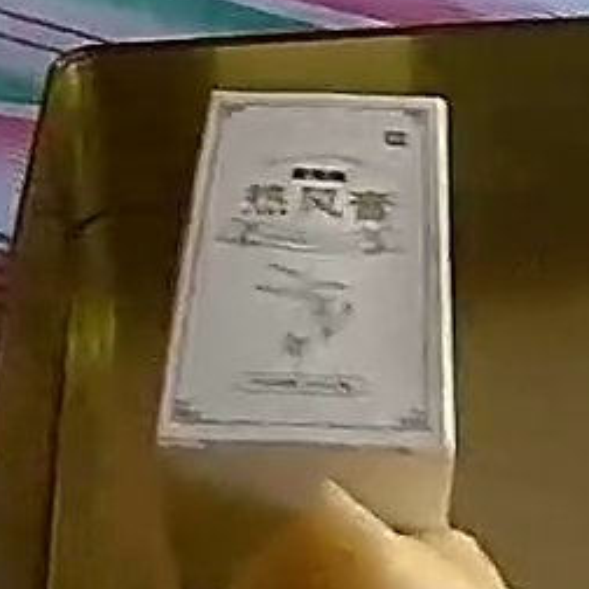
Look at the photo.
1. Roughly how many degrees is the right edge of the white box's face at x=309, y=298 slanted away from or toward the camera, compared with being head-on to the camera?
0°
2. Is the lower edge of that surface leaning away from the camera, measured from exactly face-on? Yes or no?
no
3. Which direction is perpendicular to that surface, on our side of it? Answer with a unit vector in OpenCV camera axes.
x=-0.01, y=-0.68, z=-0.73
